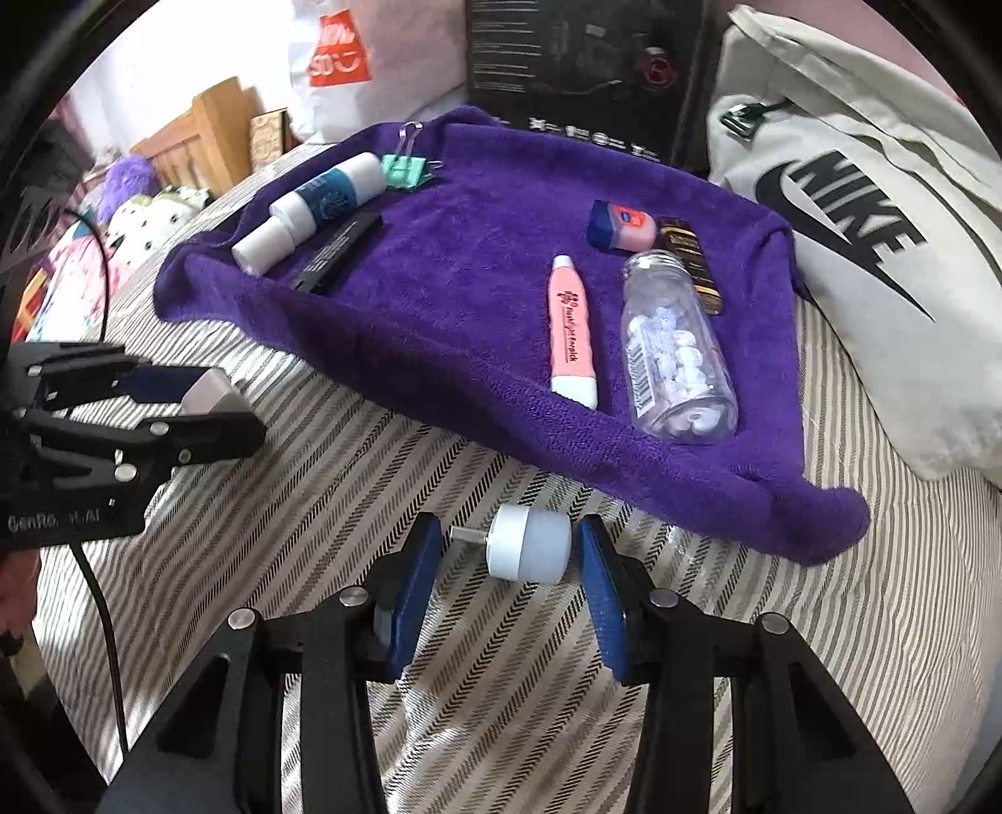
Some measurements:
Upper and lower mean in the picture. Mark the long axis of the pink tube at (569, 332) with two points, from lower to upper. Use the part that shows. (575, 410) and (562, 254)
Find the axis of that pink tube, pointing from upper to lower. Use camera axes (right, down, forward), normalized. [-0.05, 0.85, -0.52]
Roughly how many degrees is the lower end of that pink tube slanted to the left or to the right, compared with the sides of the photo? To the right by 5 degrees.
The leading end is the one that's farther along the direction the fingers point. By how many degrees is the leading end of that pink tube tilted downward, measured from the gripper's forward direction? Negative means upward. -47
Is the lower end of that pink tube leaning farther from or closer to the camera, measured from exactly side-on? Closer to the camera.
